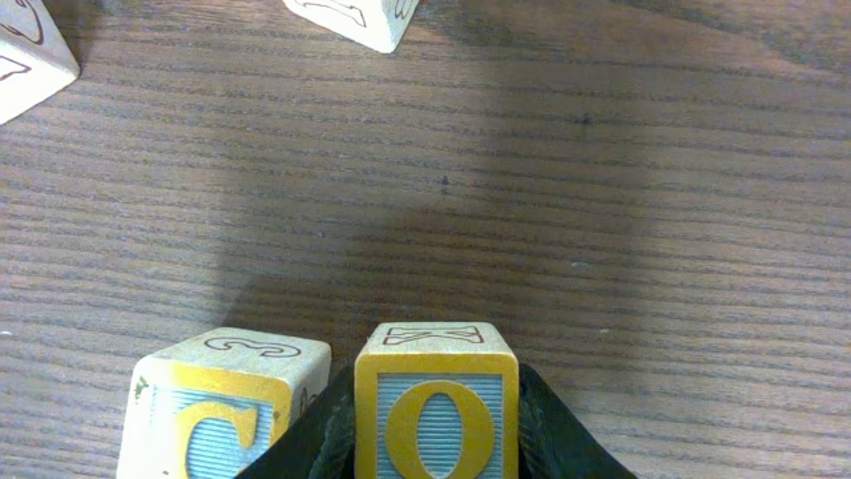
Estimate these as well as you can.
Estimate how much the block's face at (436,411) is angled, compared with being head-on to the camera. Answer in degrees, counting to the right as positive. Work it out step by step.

Normal (right, down, forward): [-0.01, -0.06, -1.00]
Result: 1

